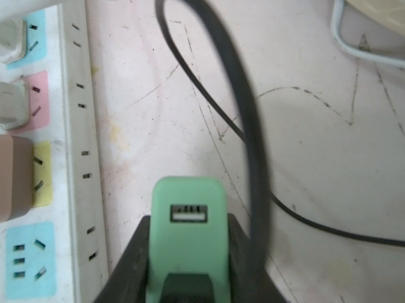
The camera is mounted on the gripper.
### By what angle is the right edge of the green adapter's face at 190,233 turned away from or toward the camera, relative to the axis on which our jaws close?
away by 1°

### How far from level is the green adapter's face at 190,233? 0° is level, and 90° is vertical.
17°

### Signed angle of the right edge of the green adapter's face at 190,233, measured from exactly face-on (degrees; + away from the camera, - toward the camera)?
2

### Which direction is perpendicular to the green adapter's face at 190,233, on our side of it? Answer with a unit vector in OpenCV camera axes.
x=0.08, y=-0.17, z=-0.98

